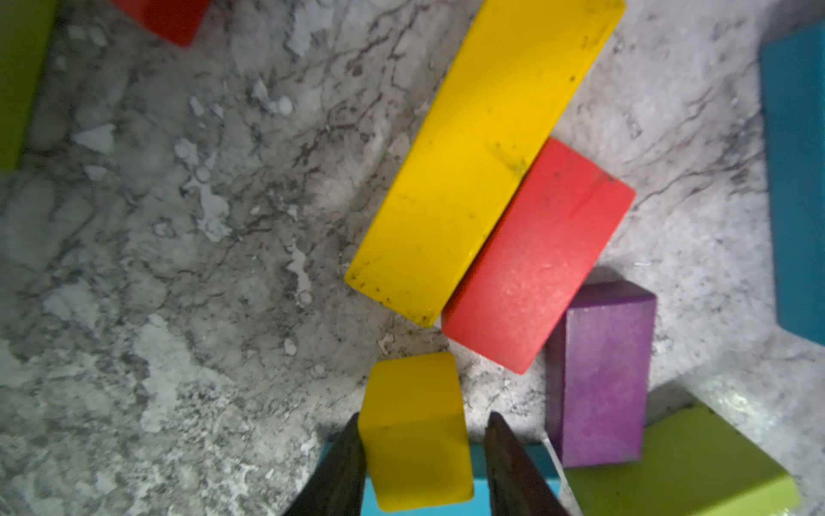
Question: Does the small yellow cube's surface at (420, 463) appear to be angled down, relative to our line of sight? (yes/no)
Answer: yes

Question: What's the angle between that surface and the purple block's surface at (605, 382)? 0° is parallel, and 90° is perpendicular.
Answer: 1 degree

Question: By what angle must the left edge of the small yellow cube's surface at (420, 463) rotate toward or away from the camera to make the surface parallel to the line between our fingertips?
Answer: turn it 1 degree away from the camera

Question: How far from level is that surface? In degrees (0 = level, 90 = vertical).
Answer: 2 degrees

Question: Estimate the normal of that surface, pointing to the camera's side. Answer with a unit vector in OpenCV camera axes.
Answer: [-0.01, 0.24, -0.97]

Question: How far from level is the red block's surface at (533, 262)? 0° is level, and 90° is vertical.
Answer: 1 degree

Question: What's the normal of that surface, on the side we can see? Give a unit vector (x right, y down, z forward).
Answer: [-0.02, 0.25, -0.97]

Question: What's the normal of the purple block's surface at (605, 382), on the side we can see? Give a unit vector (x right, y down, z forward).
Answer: [-0.02, 0.25, -0.97]

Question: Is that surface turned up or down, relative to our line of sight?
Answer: down

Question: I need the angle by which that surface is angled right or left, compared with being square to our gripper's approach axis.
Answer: 0 degrees

